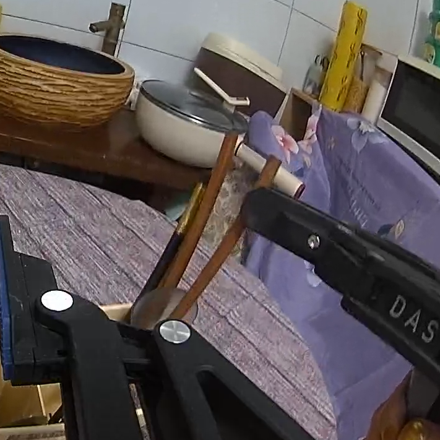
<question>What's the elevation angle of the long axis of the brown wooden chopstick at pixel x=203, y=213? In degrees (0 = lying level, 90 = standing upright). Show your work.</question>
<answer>Ends: upper x=233, y=133; lower x=165, y=289
Axis, lower to upper (right, down, forward): [0.41, -0.91, -0.10]
Up: [0.44, -0.80, -0.42]
Result: 71°</answer>
